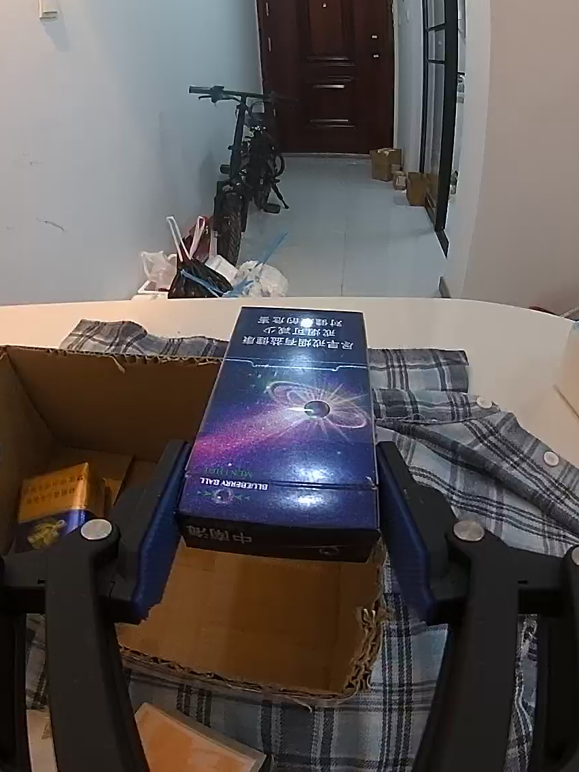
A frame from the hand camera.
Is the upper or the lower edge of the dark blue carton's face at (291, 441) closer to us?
lower
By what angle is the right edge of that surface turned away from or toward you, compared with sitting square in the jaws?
toward by 1°
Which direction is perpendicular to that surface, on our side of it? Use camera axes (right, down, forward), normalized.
[0.01, -0.73, -0.69]
